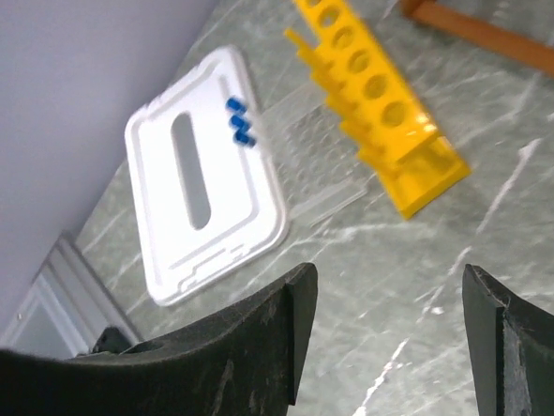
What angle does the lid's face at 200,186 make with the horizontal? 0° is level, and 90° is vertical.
0°.
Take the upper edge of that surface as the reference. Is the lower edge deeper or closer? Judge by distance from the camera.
Closer.
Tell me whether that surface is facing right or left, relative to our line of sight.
Left.
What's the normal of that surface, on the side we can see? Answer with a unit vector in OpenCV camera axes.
(-0.63, -0.23, -0.74)
